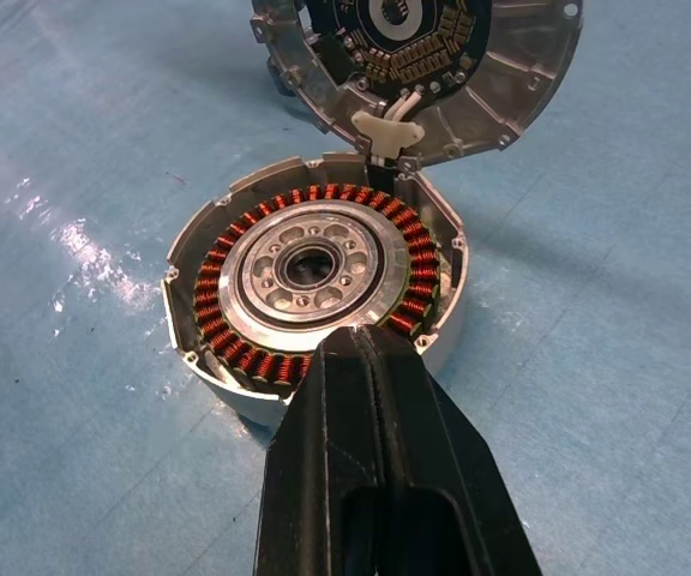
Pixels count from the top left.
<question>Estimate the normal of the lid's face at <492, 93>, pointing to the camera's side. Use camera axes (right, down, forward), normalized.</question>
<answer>x=-0.56, y=0.59, z=-0.59</answer>
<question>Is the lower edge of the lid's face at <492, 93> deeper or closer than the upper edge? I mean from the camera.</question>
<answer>deeper</answer>
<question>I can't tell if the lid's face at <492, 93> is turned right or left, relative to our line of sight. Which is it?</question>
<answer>left</answer>
